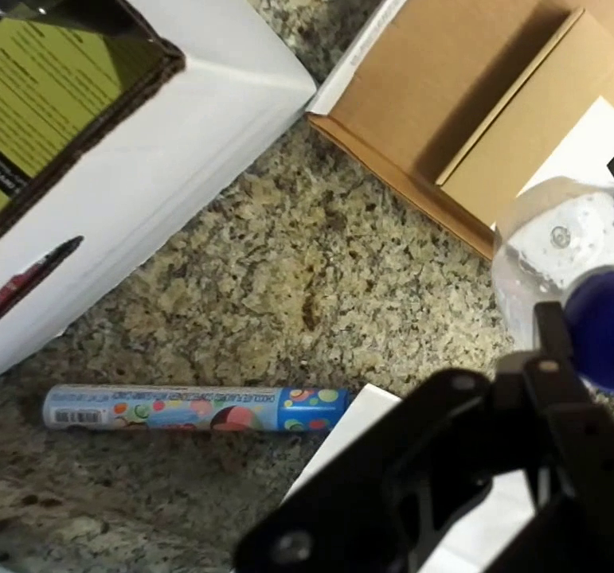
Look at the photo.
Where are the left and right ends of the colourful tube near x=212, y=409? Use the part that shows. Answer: x=42, y=408 and x=349, y=410
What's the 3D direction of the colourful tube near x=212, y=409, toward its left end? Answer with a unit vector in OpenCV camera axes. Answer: x=-0.98, y=-0.04, z=0.19
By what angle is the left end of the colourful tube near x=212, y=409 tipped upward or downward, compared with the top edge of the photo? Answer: 0°
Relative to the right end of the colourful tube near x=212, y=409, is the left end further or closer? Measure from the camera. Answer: further
